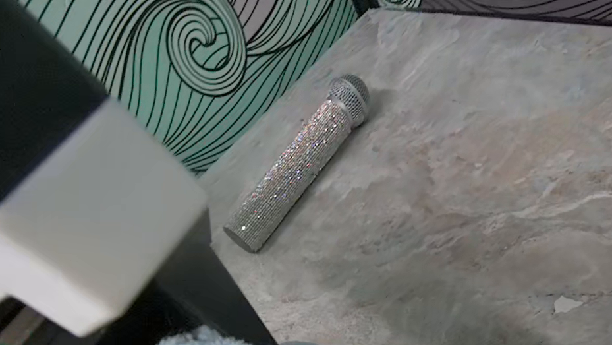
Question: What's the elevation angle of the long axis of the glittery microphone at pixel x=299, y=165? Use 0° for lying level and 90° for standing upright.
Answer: 2 degrees.

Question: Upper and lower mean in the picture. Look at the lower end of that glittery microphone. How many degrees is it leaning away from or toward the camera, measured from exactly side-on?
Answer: 22 degrees toward.

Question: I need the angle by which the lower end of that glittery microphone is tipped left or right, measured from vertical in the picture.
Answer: 39 degrees left.

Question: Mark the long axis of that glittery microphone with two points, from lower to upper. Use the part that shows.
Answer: x=236, y=243 and x=365, y=84

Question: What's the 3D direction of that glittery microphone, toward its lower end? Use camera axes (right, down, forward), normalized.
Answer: (-0.63, 0.69, -0.36)

